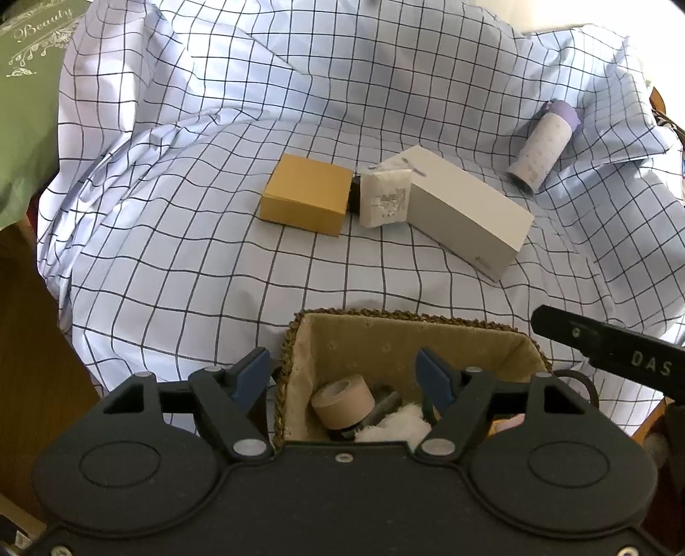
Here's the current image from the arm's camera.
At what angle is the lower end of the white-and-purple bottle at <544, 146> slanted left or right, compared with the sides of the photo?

left by 31 degrees

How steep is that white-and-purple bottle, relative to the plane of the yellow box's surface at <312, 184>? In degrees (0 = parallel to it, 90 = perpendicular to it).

50 degrees

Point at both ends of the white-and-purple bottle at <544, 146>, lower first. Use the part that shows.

<518, 188> and <569, 104>

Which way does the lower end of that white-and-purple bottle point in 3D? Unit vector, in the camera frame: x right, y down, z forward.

(-0.56, 0.79, 0.24)

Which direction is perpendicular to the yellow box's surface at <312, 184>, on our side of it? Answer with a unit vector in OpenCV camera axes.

(0.22, -0.56, -0.79)

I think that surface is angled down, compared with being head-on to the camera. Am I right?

no

